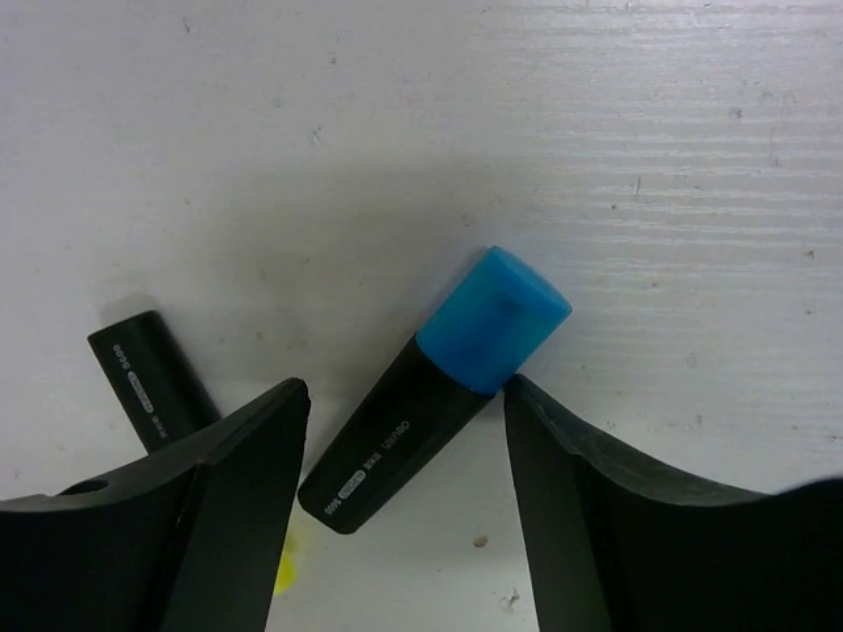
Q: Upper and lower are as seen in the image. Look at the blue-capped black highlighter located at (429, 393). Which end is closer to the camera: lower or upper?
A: Upper.
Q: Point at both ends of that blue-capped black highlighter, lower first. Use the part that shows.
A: (320, 524) and (533, 269)
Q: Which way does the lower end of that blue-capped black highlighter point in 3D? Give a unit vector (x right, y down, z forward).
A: x=-0.54, y=0.72, z=0.43
